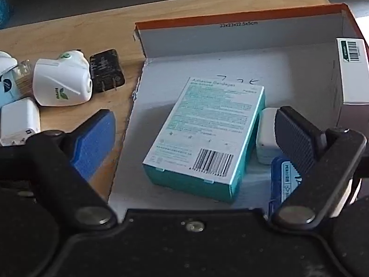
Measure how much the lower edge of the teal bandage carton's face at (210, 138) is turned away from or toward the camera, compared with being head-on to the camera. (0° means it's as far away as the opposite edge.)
Toward by 37°
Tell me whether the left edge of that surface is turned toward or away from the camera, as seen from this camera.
Away
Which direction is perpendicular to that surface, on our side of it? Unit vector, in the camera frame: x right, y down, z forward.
x=-0.19, y=-0.59, z=-0.78
